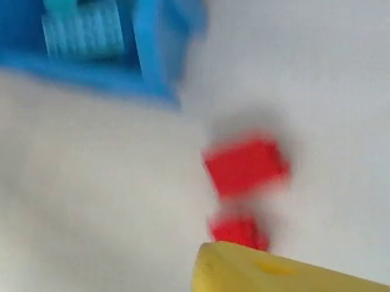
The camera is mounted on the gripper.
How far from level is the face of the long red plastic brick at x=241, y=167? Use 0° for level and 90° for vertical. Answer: 2 deg
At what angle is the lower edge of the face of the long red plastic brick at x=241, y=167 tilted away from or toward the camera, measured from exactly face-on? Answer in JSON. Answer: {"direction": "toward", "degrees": 3}
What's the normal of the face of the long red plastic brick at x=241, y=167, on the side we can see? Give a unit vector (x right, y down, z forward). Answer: x=-0.19, y=-0.10, z=-0.98
